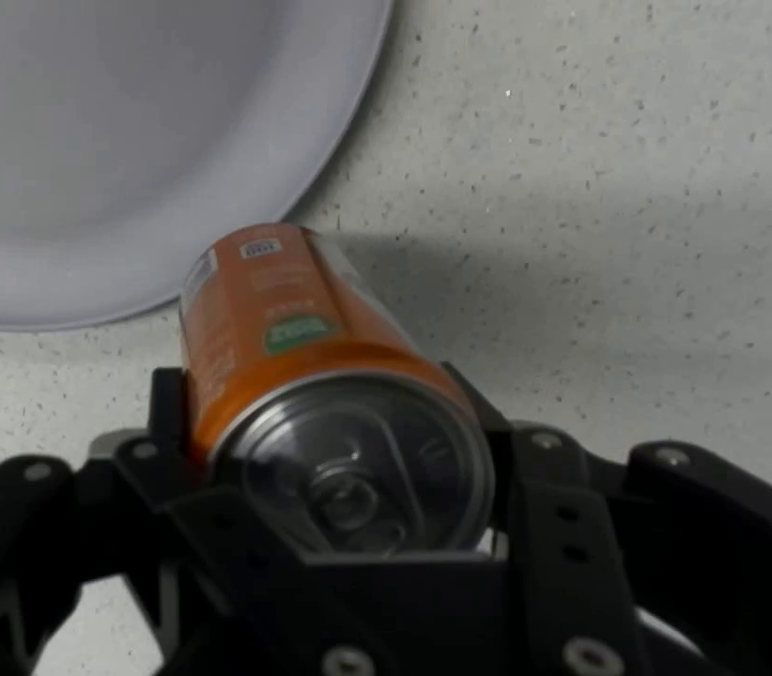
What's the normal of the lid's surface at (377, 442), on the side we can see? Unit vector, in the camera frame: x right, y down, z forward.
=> [0.28, 0.27, -0.92]
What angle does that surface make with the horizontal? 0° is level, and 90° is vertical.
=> 11 degrees
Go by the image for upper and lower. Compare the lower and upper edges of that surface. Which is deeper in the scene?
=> the lower edge
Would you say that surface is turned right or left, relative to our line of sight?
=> right
